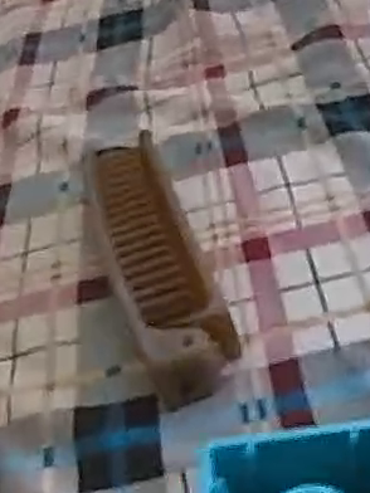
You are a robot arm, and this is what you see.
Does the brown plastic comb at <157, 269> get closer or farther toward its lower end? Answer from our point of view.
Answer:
Closer
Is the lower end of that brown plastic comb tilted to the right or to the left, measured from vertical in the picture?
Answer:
Right
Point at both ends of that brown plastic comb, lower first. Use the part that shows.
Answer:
<206, 396> and <111, 142>
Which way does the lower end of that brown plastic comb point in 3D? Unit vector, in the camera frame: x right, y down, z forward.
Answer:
x=0.25, y=0.57, z=-0.78
